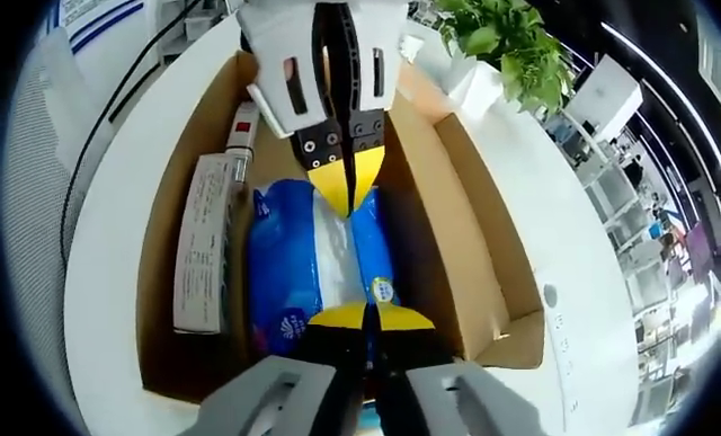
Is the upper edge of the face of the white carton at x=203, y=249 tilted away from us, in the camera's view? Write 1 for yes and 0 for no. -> 1
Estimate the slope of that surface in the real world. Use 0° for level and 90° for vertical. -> 3°
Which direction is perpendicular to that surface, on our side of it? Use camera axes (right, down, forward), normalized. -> [0.35, -0.50, -0.80]
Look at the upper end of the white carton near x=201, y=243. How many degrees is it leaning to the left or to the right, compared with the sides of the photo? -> 5° right
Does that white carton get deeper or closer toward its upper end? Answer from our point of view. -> deeper
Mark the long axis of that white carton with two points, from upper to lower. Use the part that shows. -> x=218, y=153 and x=201, y=334
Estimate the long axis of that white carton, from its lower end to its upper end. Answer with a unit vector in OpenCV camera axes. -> [-0.19, -0.87, 0.45]
